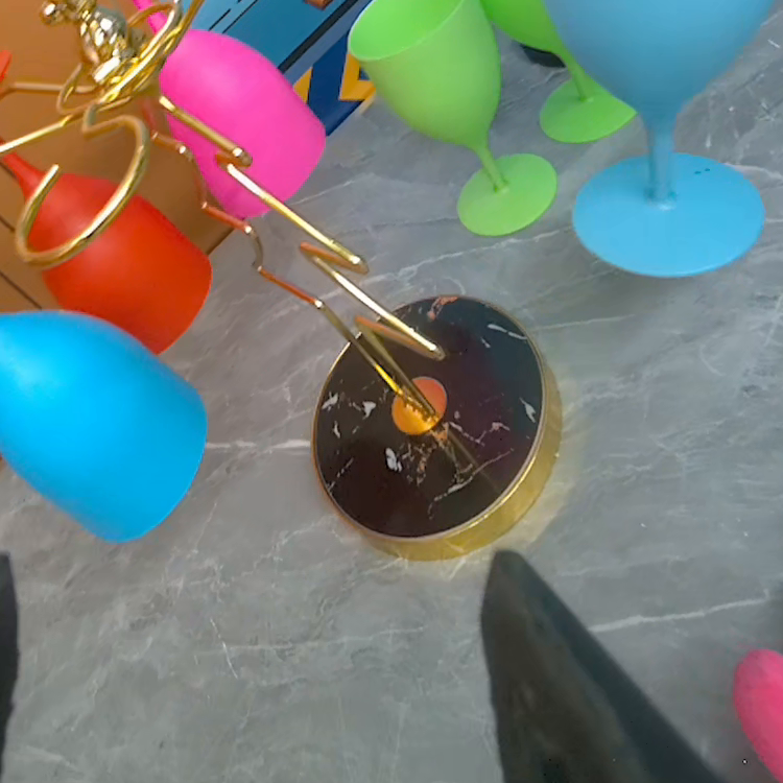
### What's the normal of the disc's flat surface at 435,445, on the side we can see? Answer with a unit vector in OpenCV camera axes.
[-0.45, -0.48, -0.75]

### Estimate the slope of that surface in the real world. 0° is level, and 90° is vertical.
0 degrees

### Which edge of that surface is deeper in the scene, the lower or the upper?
Upper

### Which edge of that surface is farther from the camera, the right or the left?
Left

